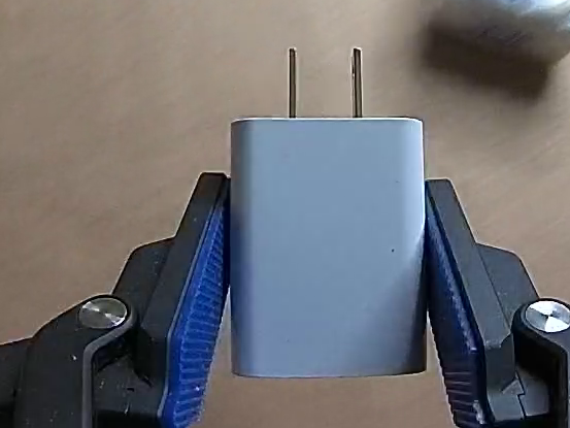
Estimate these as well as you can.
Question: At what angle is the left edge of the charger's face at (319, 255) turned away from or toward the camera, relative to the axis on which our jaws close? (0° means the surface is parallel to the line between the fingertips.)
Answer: toward by 1 degree

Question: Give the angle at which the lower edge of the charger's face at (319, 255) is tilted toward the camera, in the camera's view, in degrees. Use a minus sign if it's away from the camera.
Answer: 1

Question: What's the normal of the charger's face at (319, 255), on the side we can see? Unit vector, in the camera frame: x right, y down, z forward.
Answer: [-0.03, -0.08, -1.00]

